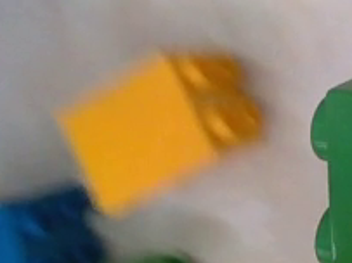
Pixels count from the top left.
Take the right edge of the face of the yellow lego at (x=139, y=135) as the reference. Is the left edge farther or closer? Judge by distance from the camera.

Farther

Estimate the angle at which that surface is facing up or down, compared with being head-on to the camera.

8 degrees down

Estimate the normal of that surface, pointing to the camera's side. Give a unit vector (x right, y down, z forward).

(-0.51, 0.11, -0.85)

